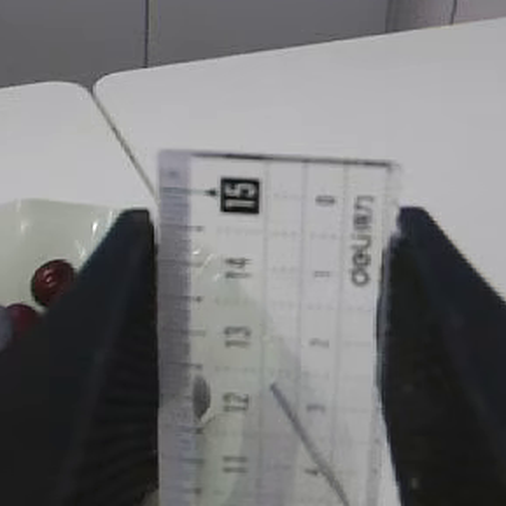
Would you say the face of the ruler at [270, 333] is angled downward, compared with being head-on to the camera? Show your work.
Normal (right, down, forward): (-0.07, 0.45, -0.89)
Result: yes

